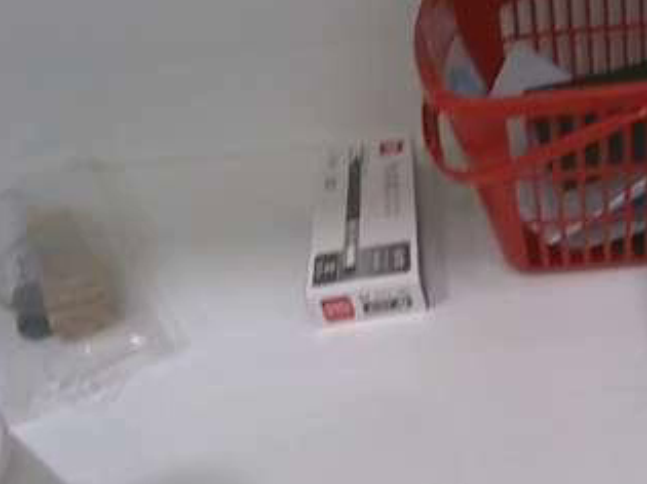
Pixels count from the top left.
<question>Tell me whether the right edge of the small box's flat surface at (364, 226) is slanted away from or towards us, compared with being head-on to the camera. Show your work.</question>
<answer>Normal (right, down, forward): (-0.25, -0.78, -0.57)
Result: Towards us</answer>
